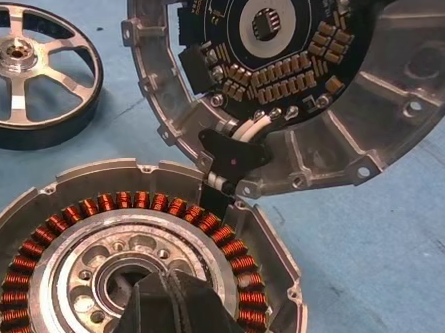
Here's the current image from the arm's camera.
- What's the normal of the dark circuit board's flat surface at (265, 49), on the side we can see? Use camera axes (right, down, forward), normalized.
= (-0.53, 0.37, -0.76)
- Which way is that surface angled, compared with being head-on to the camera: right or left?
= Left.
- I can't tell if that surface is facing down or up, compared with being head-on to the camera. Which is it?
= Down.
